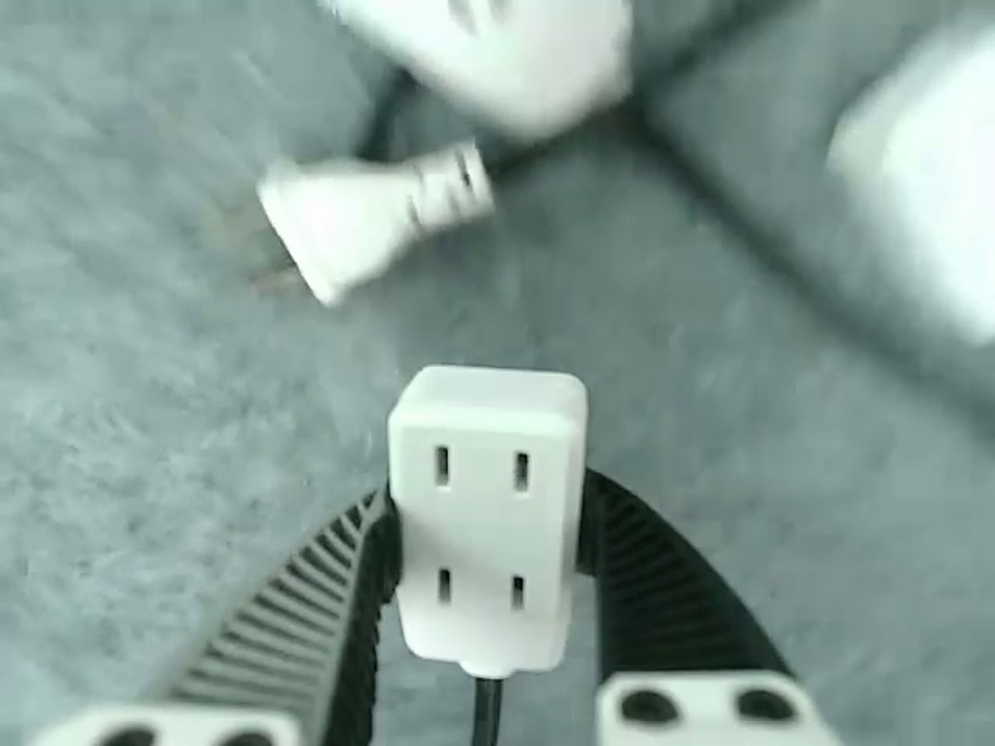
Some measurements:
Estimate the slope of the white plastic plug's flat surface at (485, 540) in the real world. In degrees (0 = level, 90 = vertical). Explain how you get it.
Normal (right, down, forward): (-0.16, 0.33, -0.93)
Up: (0.08, 0.21, -0.97)
Result: 16°
